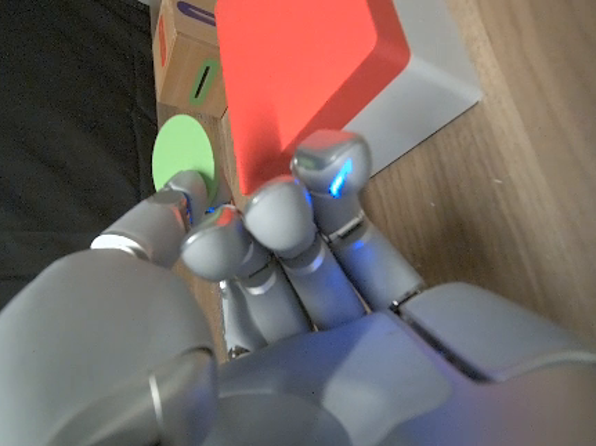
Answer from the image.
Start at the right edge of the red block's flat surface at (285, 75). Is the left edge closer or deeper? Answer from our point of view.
Deeper.
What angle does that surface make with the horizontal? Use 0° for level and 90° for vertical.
1°.
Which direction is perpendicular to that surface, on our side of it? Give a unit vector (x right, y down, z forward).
(-0.76, -0.06, -0.64)
